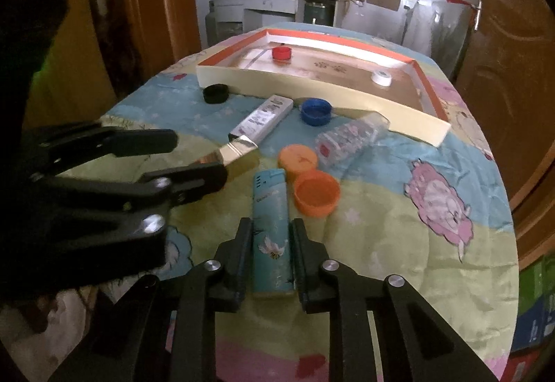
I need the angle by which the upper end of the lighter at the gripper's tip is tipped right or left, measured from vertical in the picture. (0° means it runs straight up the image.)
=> 3° left
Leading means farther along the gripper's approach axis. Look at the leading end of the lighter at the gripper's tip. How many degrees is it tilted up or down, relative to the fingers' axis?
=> 34° up
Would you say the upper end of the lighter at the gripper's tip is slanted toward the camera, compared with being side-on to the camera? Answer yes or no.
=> no
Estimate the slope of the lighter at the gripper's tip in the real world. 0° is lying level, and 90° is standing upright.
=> 0°
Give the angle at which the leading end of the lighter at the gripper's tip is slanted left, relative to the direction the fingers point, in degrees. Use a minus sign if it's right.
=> 3
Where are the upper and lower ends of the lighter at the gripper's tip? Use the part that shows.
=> <267, 168> and <273, 296>
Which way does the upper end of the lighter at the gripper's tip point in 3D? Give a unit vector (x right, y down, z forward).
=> x=-0.06, y=-0.82, z=0.58
